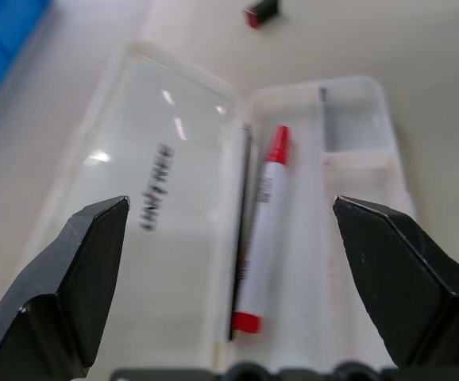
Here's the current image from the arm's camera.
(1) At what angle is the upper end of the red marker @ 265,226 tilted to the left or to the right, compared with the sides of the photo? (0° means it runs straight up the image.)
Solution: to the right by 10 degrees
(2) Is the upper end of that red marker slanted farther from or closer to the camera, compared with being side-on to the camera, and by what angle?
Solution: farther from the camera by 26 degrees
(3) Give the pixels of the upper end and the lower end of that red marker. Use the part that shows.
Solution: 283,125 and 247,332
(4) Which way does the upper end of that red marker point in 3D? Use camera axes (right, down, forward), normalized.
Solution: (0.21, -0.85, 0.48)
